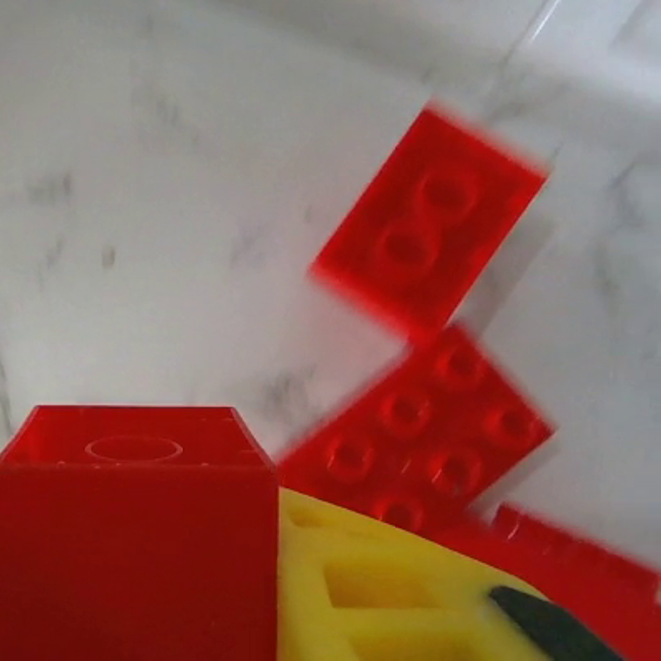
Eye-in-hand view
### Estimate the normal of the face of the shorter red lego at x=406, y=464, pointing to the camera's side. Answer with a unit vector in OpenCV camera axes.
[0.17, -0.09, -0.98]

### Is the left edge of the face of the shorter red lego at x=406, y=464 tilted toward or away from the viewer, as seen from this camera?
toward

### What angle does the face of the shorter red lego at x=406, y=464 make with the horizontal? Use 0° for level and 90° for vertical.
1°

